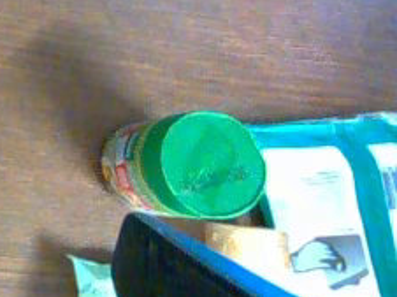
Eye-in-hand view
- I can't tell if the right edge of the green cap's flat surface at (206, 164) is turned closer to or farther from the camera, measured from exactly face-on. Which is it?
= Farther.
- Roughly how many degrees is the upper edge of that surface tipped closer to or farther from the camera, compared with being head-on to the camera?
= 4° farther.
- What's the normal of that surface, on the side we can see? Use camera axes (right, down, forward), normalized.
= x=0.50, y=-0.08, z=-0.86
